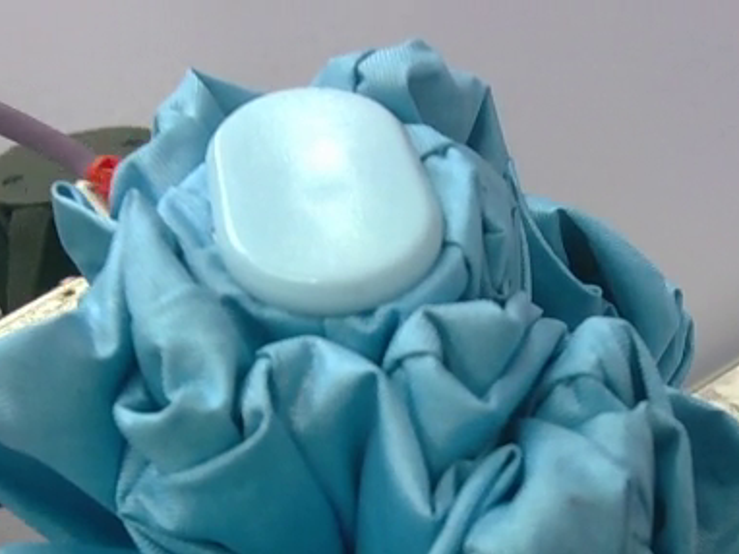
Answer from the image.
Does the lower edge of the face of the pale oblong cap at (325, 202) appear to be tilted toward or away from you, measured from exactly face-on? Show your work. Normal (right, down, forward): [-0.05, -0.65, -0.76]
Result: toward
